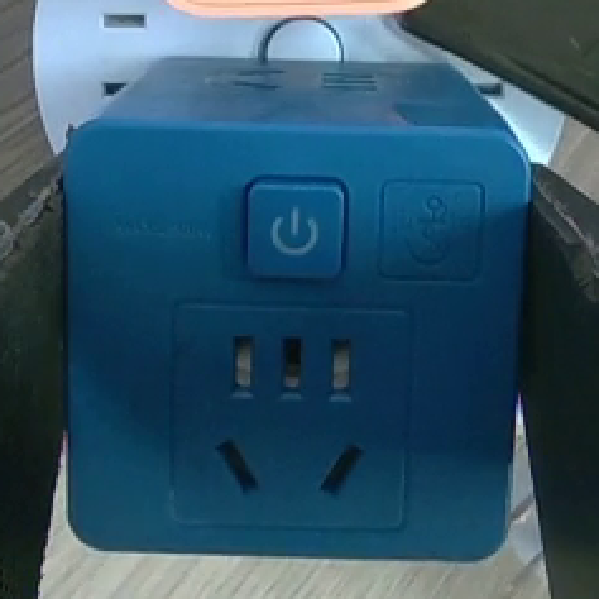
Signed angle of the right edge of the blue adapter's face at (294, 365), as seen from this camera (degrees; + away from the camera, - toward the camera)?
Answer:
-2
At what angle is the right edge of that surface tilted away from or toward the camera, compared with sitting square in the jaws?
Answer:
0°.
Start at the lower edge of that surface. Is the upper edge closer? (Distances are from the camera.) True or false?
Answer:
True.
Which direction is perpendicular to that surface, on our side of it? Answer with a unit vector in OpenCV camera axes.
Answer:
[-0.02, 0.26, -0.97]
